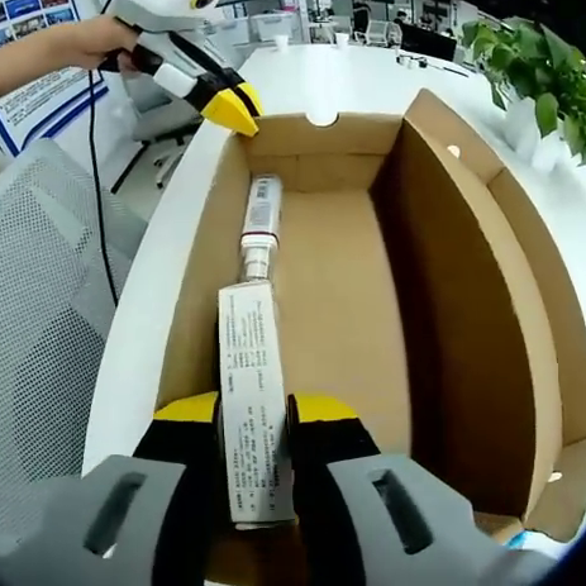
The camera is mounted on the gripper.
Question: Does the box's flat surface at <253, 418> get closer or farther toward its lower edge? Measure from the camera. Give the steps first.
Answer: Normal (right, down, forward): [0.05, -0.59, -0.81]
Result: Closer

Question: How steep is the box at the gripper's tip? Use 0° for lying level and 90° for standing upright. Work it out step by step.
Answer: Ends: lower <260, 528>; upper <248, 282>
Axis, upper to lower (right, down, forward): [0.13, 0.82, -0.56]
Up: [-0.06, -0.50, -0.86]
Result: 4°

